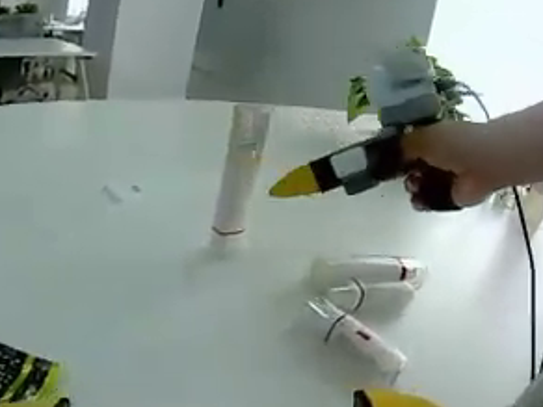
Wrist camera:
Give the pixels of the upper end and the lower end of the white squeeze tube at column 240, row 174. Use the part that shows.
column 254, row 104 and column 225, row 243
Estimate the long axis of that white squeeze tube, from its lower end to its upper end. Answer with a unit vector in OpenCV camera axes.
x=0.23, y=-0.89, z=-0.40
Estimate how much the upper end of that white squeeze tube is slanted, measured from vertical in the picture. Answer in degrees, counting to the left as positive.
-12
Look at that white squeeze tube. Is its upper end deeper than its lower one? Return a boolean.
false
